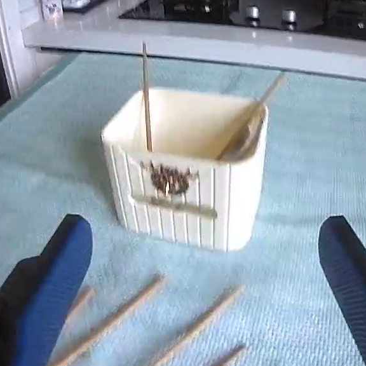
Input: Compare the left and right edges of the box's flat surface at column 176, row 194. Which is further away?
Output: left
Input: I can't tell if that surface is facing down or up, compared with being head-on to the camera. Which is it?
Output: down
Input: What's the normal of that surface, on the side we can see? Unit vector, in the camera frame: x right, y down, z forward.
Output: (-0.30, 0.64, -0.71)
